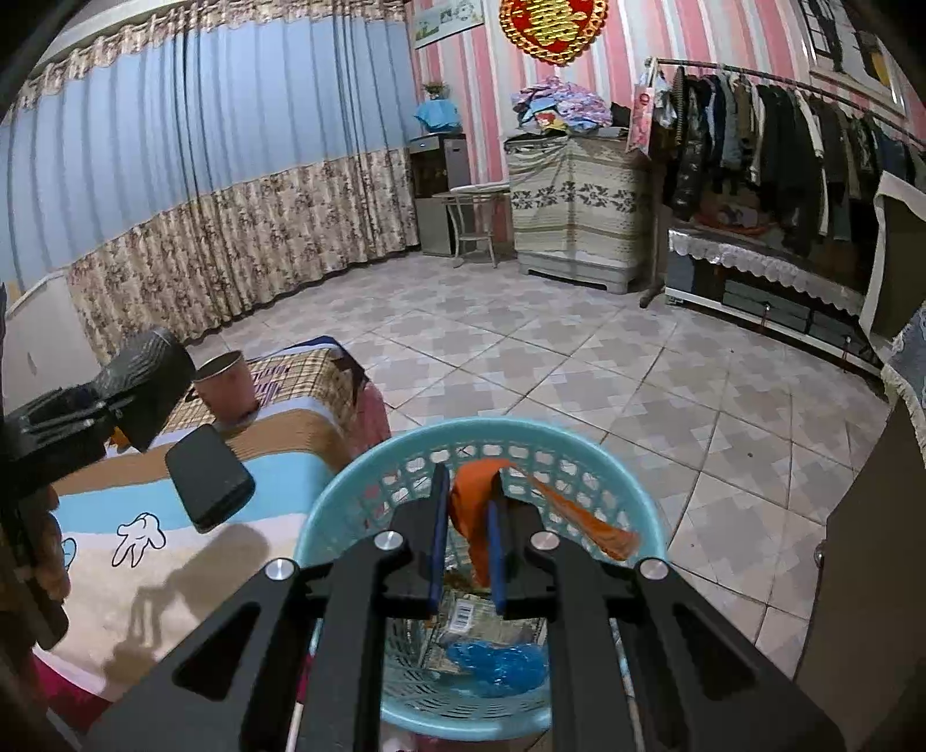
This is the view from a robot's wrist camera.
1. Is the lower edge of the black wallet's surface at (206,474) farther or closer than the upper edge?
Closer
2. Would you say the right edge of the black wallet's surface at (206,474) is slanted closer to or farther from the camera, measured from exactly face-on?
Closer to the camera
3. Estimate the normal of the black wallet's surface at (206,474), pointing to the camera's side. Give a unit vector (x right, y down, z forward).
x=-0.12, y=-0.81, z=-0.57
